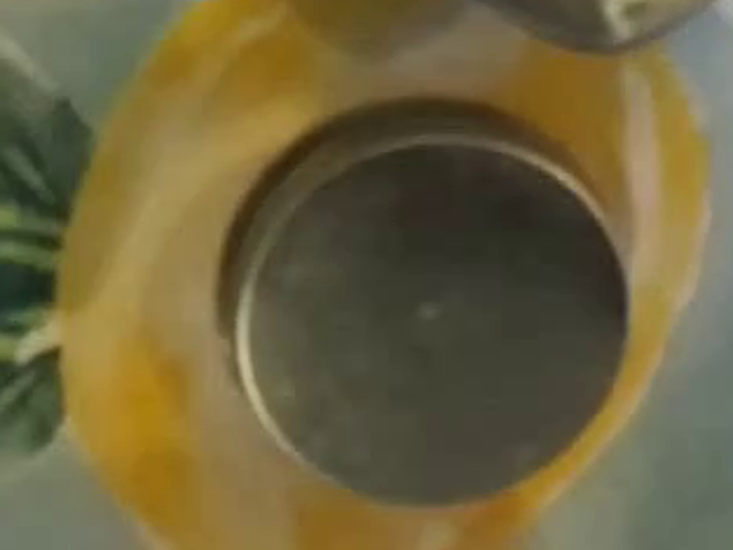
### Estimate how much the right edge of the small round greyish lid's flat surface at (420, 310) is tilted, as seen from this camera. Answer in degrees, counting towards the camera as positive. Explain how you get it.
Normal (right, down, forward): x=0.10, y=0.35, z=-0.93
Result: -8

